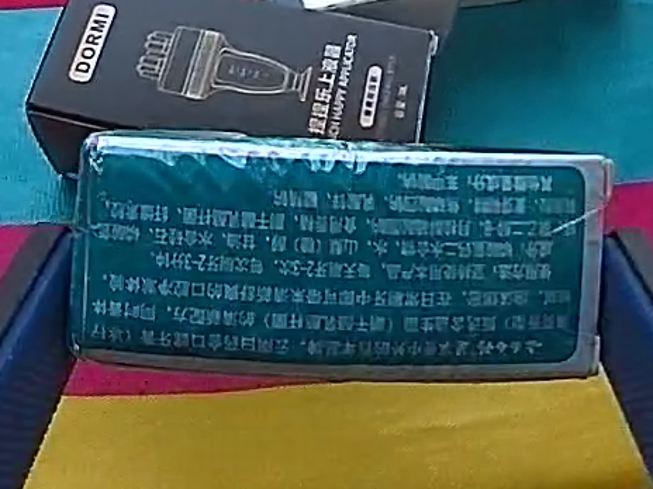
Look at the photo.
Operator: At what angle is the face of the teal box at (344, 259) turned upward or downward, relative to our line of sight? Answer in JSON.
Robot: {"direction": "down", "degrees": 5}
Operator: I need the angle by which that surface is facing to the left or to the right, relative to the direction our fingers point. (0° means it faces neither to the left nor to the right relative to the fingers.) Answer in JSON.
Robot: {"direction": "right", "degrees": 3}
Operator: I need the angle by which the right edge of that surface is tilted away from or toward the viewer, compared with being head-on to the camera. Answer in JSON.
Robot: {"direction": "away", "degrees": 4}
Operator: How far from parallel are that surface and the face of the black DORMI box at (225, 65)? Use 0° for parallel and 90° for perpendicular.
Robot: 22 deg.
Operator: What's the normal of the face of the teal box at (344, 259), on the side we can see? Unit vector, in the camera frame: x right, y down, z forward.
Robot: [0.05, 0.07, -1.00]
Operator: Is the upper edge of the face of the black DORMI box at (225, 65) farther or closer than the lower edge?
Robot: Farther.
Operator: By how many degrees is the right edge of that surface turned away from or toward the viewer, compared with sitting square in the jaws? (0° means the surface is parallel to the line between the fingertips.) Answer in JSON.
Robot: {"direction": "away", "degrees": 3}
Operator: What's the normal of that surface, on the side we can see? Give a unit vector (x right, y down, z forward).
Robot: [0.06, -0.32, -0.95]
